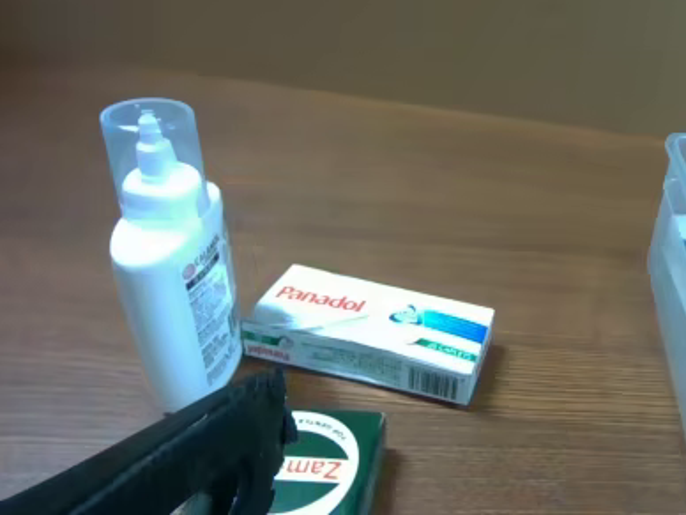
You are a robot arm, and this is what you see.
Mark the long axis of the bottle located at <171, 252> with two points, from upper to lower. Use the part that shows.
<150, 99> and <193, 405>
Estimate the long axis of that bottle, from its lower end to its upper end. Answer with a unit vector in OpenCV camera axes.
(-0.04, -0.90, -0.44)
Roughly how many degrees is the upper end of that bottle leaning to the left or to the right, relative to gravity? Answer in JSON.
{"direction": "right", "degrees": 3}
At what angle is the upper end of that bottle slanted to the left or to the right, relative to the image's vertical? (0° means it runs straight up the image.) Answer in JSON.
{"direction": "left", "degrees": 8}
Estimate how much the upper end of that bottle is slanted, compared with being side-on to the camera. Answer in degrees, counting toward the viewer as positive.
26
